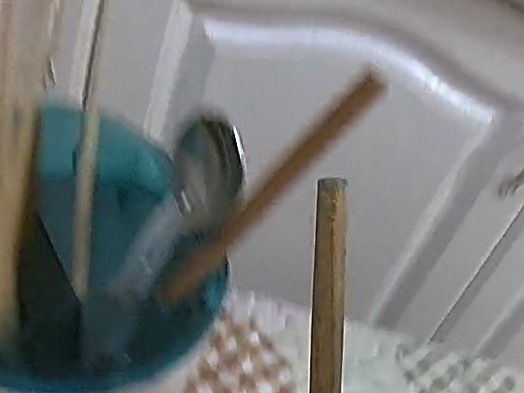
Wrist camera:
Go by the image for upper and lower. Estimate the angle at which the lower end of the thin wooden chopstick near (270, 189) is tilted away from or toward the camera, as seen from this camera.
away by 3 deg
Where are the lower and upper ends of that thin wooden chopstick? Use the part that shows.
(165, 306) and (379, 77)
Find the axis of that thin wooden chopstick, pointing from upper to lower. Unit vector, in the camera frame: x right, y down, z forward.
x=-0.67, y=0.74, z=0.07
